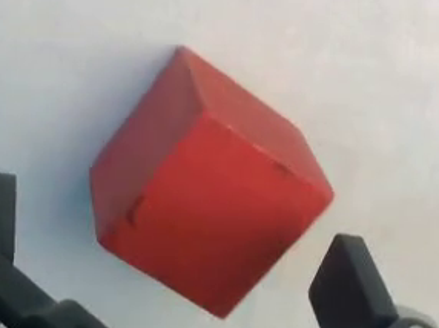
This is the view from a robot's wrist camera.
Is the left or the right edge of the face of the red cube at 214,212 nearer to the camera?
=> the left edge
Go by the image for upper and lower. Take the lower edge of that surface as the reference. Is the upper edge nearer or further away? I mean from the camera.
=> nearer
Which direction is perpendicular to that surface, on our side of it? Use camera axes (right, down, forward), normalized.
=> (0.15, 0.43, -0.89)
